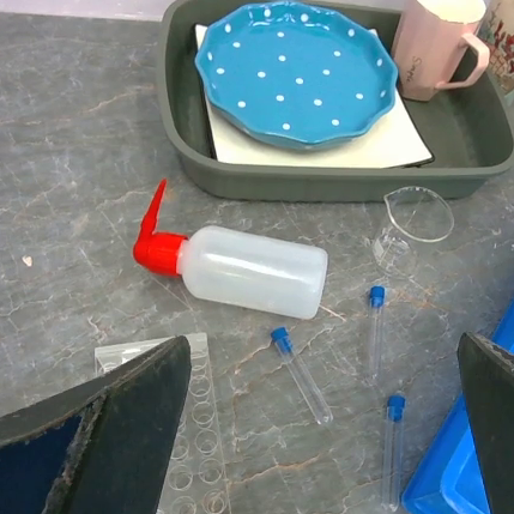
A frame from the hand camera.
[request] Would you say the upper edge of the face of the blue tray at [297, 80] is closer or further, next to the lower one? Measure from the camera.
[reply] Further
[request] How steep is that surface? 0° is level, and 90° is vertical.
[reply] 4 degrees
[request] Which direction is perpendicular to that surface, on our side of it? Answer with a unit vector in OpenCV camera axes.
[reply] (0.02, -0.49, -0.87)
